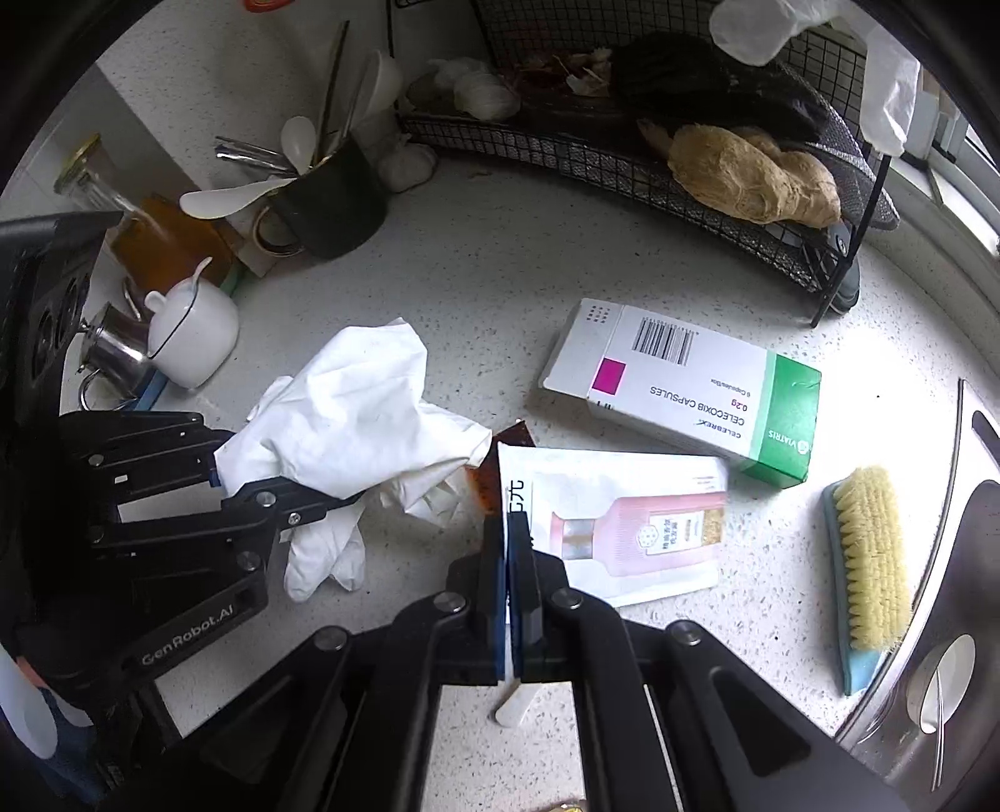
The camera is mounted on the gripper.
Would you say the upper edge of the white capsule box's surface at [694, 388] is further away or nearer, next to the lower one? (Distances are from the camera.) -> Further away
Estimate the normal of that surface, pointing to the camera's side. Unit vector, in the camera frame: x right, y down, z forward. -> (-0.25, -0.41, -0.88)
